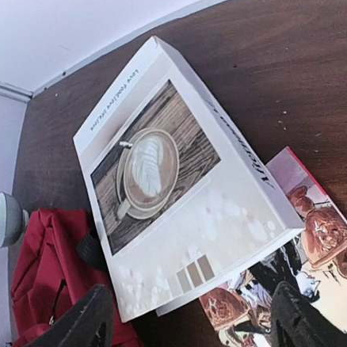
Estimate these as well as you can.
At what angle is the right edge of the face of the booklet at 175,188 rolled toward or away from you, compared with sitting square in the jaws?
Toward me by 39 degrees
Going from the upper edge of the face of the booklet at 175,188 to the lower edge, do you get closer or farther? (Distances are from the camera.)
Closer
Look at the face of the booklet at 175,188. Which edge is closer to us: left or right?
The right edge
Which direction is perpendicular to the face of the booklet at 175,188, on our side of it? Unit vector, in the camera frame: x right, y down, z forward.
x=-0.68, y=-0.17, z=-0.71
